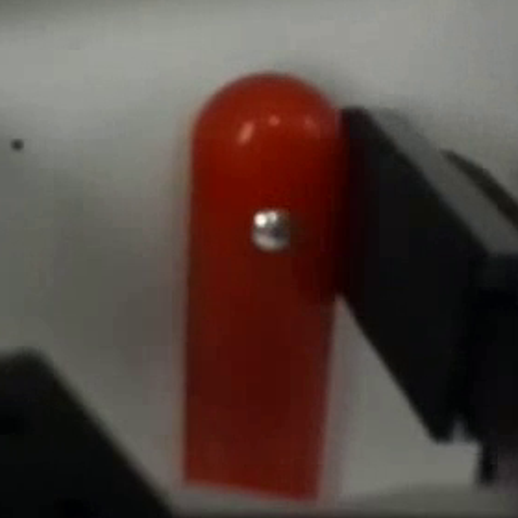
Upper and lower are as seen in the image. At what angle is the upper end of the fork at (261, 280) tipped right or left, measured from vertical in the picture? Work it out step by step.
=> Ends: upper (268, 74); lower (254, 496)
Result: 2° right
